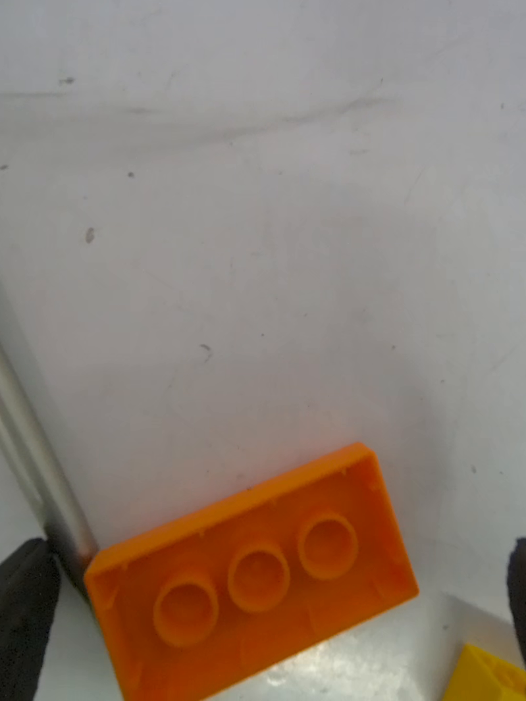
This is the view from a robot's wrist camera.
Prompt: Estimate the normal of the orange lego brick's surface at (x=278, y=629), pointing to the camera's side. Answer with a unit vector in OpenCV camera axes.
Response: (0.09, 0.00, -1.00)

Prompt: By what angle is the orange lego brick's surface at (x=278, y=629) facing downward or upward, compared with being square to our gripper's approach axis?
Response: Upward by 32 degrees

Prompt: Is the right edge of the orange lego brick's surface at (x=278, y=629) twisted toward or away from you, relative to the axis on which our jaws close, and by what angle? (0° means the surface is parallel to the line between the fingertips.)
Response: Away from me by 7 degrees

